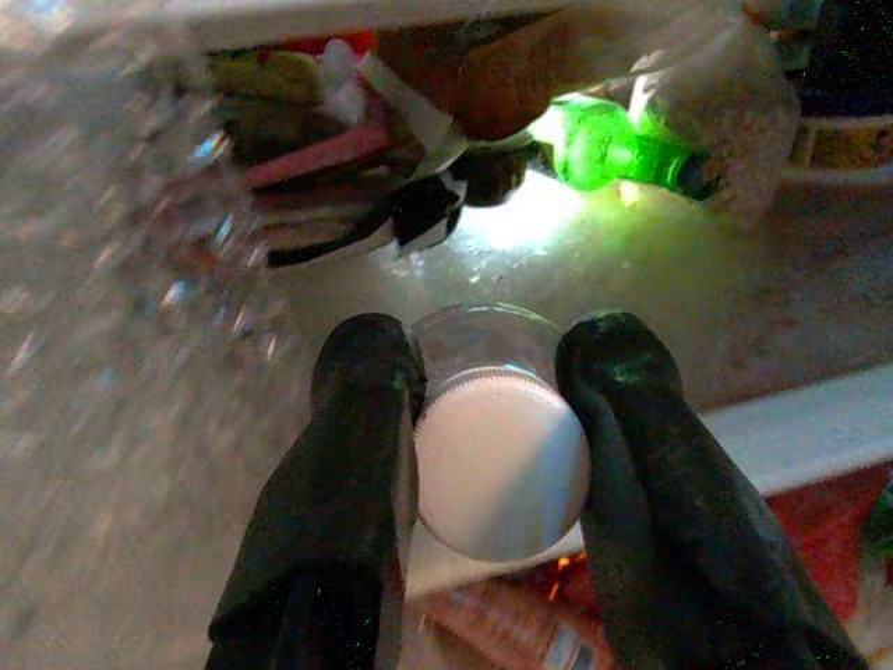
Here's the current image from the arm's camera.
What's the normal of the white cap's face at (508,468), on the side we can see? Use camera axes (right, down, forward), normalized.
(-0.05, 0.00, -1.00)
